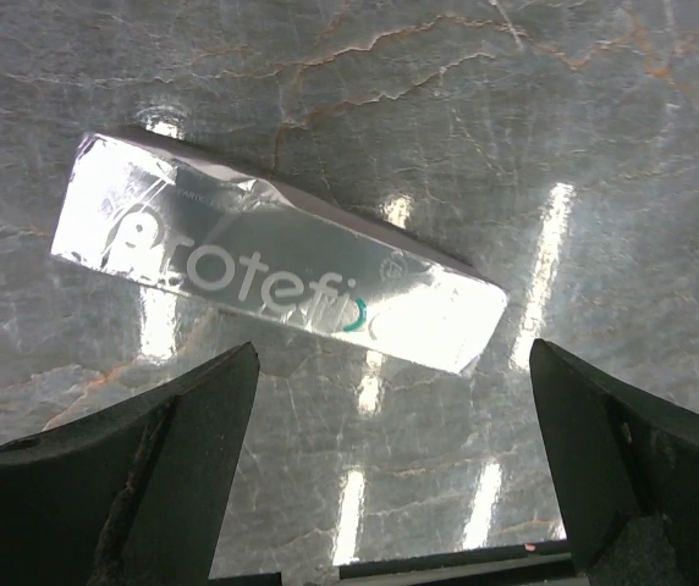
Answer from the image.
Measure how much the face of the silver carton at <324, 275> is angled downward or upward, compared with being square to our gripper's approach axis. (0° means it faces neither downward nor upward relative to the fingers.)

33 deg upward

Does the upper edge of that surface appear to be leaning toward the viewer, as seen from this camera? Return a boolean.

True

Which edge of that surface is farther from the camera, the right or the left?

The right edge

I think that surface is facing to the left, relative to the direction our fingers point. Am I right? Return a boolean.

False

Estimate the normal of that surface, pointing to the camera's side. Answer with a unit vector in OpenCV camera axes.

x=0.20, y=0.27, z=-0.94

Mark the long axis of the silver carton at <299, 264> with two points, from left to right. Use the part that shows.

<67, 179> and <493, 336>

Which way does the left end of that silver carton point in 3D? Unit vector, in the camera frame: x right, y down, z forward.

x=-0.90, y=-0.33, z=-0.29

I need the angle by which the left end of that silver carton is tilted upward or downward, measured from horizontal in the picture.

20 deg upward

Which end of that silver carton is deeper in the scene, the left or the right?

The right end

